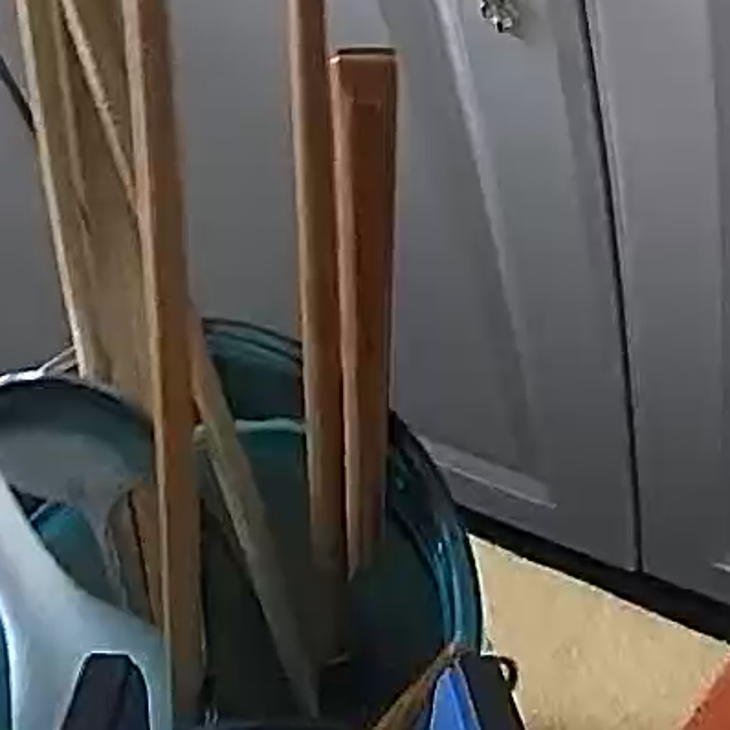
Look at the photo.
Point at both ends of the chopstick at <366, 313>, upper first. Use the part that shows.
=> <367, 50> and <362, 576>
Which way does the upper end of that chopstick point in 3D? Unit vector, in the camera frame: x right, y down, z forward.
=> [0.01, -0.82, -0.57]
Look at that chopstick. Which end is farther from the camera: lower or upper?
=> lower
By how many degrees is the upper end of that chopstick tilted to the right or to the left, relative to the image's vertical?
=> right by 1 degree
